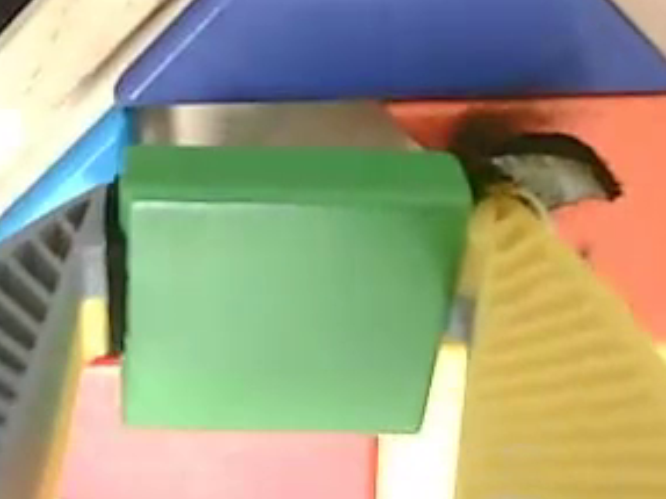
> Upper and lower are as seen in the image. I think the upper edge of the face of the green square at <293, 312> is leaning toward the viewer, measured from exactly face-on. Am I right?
yes
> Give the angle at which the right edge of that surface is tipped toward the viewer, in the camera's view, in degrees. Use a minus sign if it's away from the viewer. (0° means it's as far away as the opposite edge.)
-6
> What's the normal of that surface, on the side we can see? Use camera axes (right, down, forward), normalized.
x=0.11, y=0.58, z=-0.81
